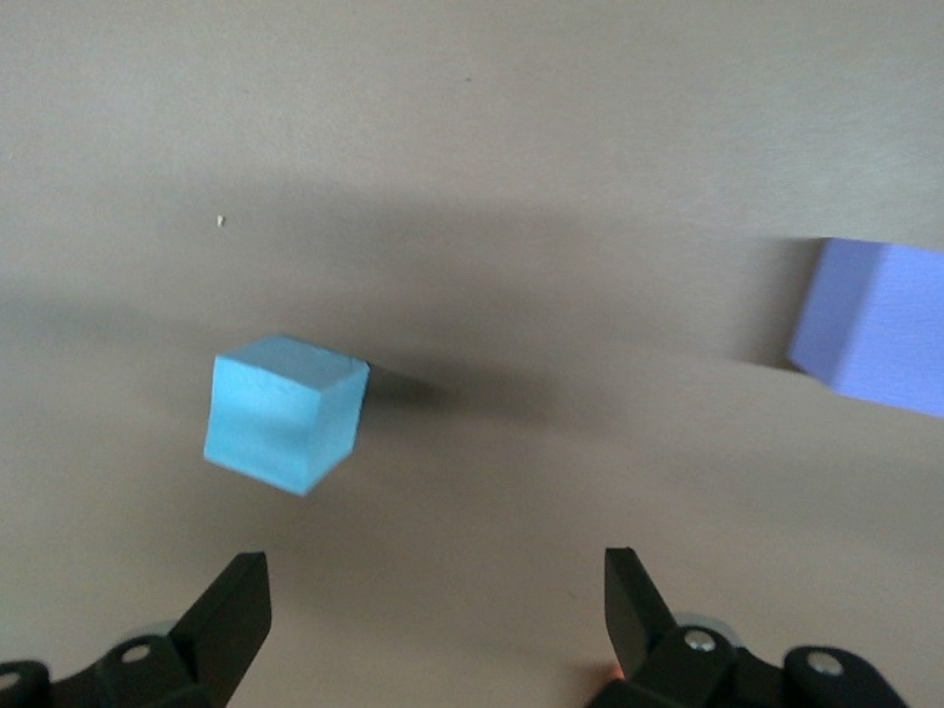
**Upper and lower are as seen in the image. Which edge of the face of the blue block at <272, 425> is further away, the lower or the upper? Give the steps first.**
Normal (right, down, forward): x=-0.20, y=0.17, z=-0.96
Result: lower

